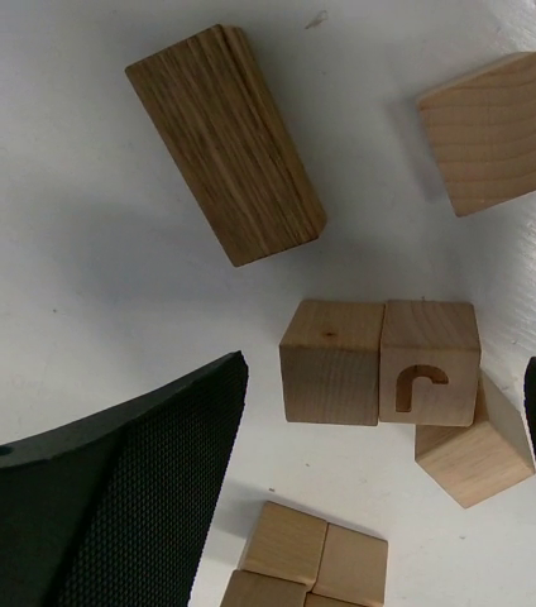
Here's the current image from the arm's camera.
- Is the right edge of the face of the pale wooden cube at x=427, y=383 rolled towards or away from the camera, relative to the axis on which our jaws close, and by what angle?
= Towards by 1 degree
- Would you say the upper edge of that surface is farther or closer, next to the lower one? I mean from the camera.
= Closer
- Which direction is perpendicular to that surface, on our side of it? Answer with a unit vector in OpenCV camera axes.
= (-0.26, 0.45, -0.86)
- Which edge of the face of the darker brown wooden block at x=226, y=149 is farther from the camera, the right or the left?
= Left
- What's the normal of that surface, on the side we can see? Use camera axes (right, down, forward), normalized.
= (-0.27, 0.47, -0.84)
